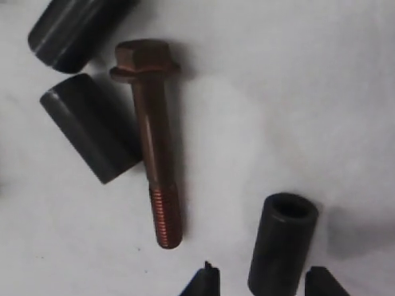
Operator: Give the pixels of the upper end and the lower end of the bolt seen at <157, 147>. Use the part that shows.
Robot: <139, 39> and <172, 248>
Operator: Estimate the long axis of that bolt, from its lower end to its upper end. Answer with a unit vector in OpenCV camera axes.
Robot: x=-0.09, y=-0.92, z=-0.39
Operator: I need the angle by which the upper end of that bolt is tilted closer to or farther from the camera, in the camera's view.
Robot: closer to the camera by 24°
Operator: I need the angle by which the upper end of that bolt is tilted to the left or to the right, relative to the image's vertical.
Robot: to the left by 9°
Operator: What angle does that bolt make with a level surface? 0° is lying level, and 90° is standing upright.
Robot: 5°
